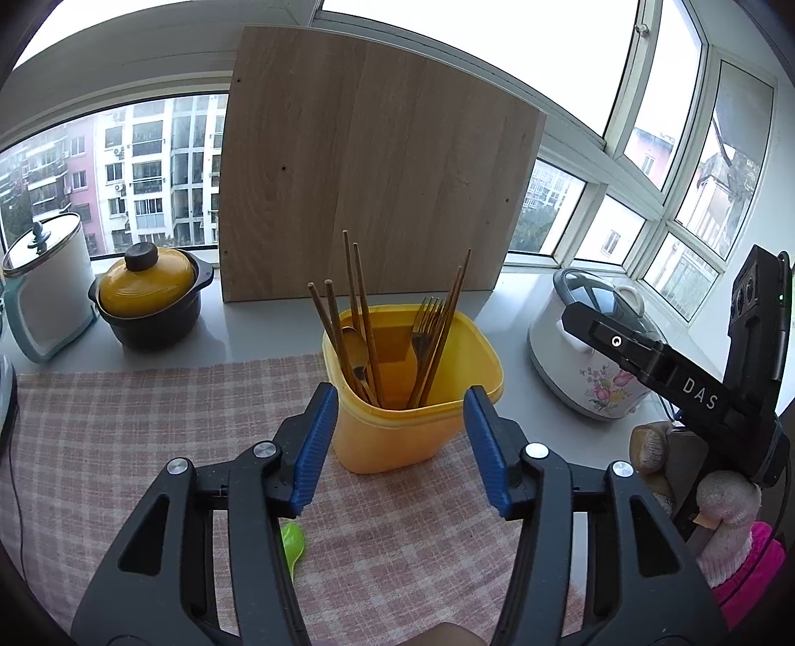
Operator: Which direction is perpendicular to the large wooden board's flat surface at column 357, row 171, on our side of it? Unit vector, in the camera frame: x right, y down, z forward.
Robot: (0.41, 0.56, -0.72)
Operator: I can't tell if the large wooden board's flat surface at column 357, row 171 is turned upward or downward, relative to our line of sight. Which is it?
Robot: Down.
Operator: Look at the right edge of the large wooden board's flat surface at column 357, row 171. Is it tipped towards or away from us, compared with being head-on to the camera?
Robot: Away.
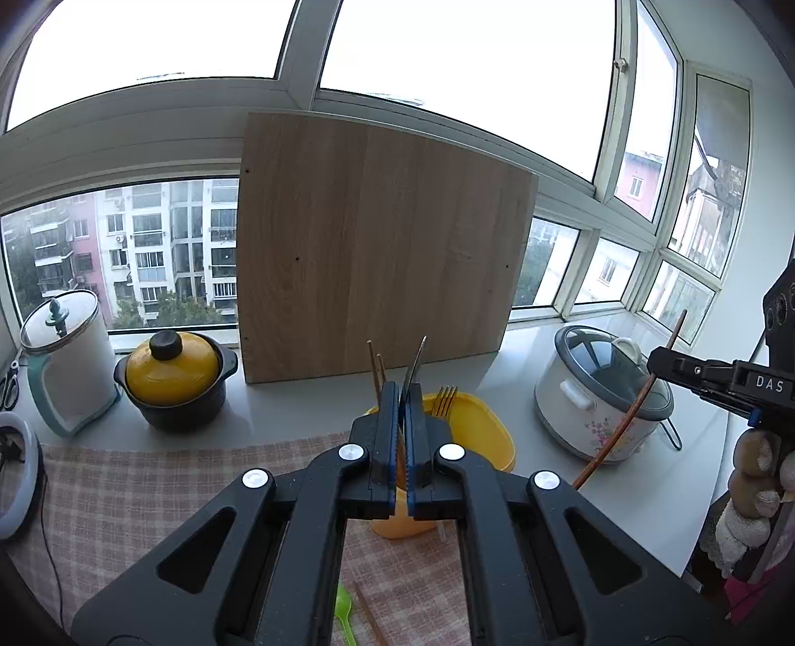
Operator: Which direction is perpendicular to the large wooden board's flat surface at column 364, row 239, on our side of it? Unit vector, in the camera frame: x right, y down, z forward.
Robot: (0.43, 0.42, -0.80)
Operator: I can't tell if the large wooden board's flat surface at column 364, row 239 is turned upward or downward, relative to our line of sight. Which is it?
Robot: Down.
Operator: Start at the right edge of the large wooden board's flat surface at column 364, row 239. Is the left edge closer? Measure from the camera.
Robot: Yes.
